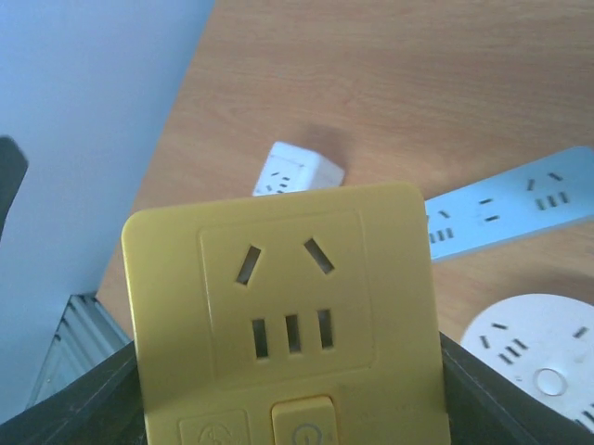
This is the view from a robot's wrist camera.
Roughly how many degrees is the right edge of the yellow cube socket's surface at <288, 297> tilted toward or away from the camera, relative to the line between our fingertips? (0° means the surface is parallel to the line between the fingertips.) 6° away.
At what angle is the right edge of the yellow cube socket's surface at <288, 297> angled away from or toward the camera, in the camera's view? 4° away.
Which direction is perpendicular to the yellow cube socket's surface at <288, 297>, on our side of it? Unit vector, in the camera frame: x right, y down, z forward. x=0.09, y=-0.03, z=-1.00
